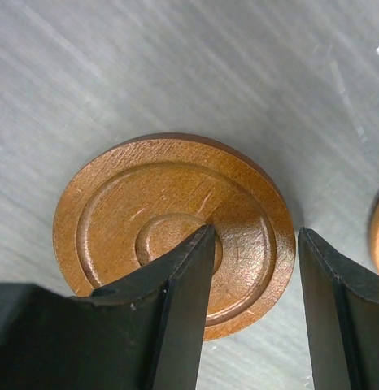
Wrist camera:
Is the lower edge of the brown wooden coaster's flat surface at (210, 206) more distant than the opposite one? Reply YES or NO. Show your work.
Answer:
Normal (right, down, forward): [-0.14, 0.36, -0.92]
Result: YES
